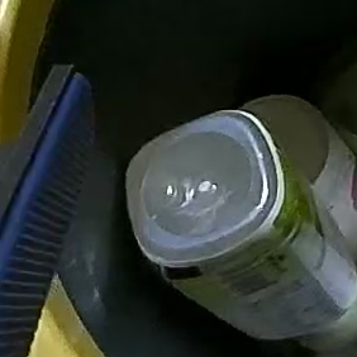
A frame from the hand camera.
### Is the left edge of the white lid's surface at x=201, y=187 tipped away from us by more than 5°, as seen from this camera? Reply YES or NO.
YES

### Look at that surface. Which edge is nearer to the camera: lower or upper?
the lower edge

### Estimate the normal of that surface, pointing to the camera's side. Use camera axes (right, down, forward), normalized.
[-0.24, -0.40, -0.88]

